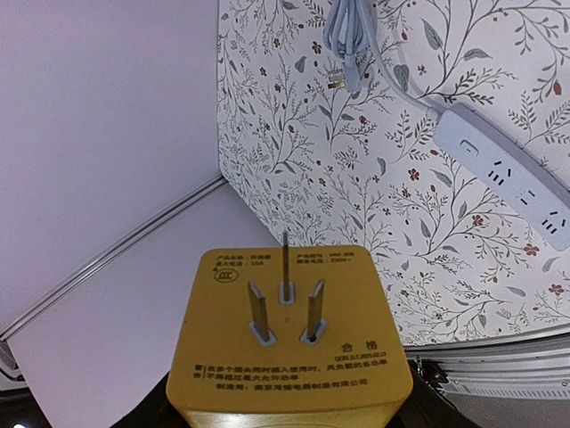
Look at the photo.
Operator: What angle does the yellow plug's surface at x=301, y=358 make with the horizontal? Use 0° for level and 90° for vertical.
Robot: 78 deg.
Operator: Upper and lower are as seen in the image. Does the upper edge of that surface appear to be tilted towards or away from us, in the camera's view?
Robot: Away from us.
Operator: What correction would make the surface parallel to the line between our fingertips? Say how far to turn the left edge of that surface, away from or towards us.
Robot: Turn it away from us by 1 deg.
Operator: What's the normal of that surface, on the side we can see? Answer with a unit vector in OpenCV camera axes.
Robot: [-0.01, -0.81, -0.58]
